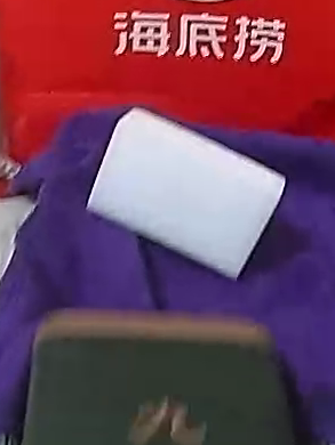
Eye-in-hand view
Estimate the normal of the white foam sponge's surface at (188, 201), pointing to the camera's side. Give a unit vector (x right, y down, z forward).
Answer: [-0.19, 0.37, -0.91]
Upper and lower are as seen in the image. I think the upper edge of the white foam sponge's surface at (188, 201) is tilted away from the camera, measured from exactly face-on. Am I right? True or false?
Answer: False.
